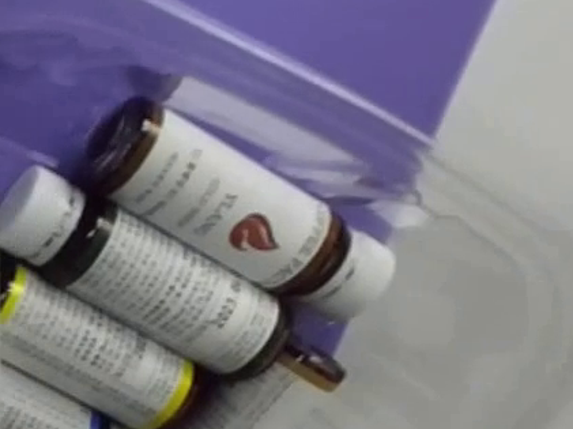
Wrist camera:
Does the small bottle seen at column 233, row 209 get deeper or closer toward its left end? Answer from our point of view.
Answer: closer
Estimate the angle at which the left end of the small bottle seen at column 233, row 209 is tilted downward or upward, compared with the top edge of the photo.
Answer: up by 32°
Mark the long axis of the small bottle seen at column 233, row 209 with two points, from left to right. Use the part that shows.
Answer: column 98, row 126 and column 377, row 299
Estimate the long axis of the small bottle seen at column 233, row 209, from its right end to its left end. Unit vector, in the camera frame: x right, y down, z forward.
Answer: [-0.71, -0.52, -0.47]
